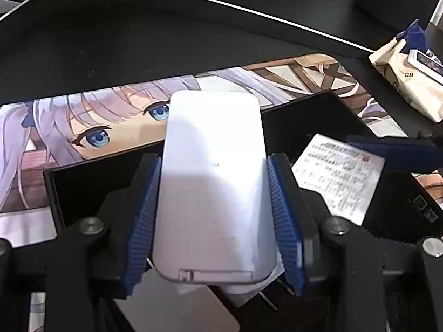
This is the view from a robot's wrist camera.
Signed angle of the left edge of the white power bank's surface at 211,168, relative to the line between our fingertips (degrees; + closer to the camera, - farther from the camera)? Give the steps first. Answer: Normal (right, down, forward): (0.04, -0.56, -0.83)
Line between the fingertips: (1.00, 0.00, 0.04)
Result: 1
